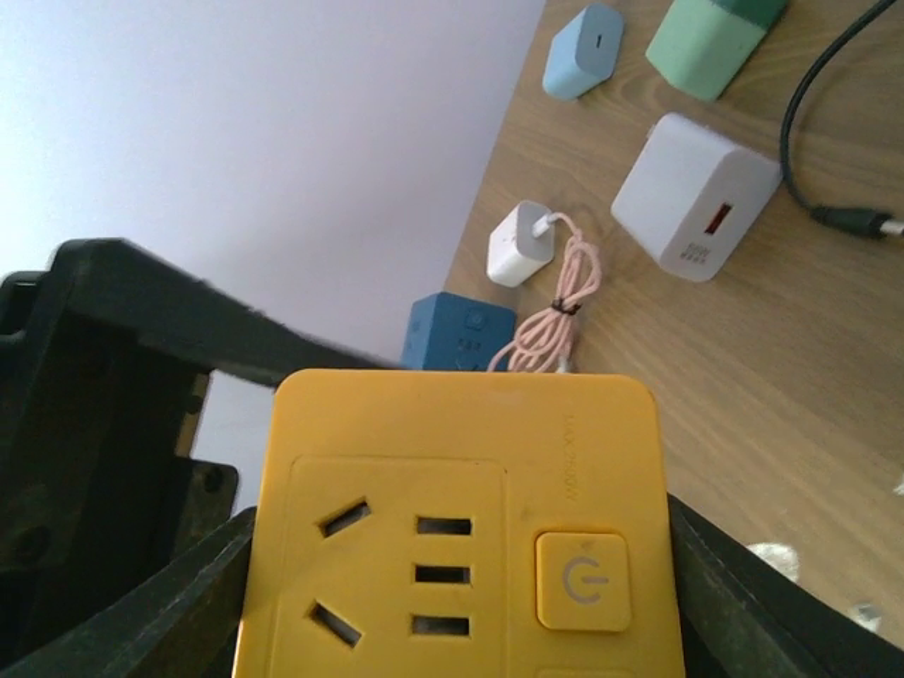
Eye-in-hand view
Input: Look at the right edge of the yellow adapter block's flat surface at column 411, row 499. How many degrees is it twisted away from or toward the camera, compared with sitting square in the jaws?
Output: toward the camera by 1°
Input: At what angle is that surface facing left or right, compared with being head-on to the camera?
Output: left by 6°
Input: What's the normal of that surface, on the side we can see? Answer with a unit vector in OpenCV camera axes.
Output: (-0.03, -0.37, -0.93)
